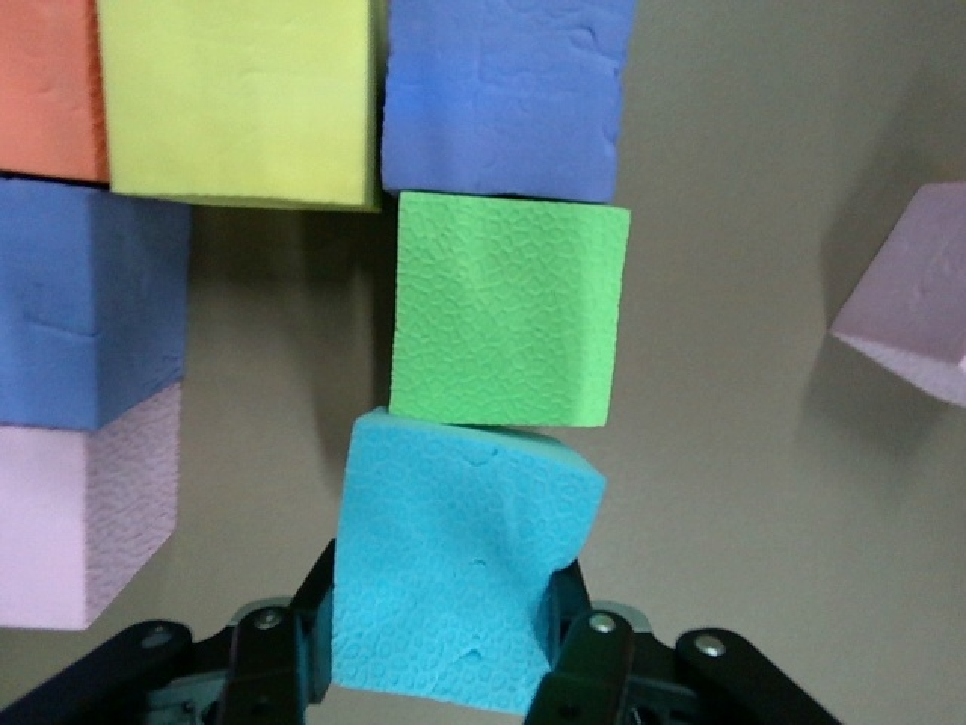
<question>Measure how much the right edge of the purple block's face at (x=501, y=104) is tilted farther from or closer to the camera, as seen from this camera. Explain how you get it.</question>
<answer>Normal (right, down, forward): [0.05, 0.17, -0.98]
Result: 5 degrees farther</answer>
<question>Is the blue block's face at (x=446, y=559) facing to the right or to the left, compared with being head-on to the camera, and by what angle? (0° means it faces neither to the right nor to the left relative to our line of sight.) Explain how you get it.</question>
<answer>Normal (right, down, forward): [0.07, 0.02, -1.00]
Result: 1 degree right</answer>
